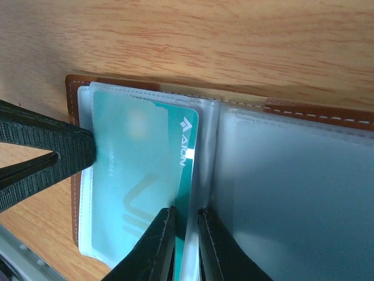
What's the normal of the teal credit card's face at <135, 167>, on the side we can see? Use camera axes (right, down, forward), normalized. [-0.49, 0.18, -0.85]
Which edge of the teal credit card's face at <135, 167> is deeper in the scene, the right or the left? the left edge
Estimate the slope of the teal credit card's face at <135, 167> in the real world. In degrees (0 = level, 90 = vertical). 2 degrees
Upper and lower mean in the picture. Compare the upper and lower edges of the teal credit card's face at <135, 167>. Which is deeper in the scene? the lower edge
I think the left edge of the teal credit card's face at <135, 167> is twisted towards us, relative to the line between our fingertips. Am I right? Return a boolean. false
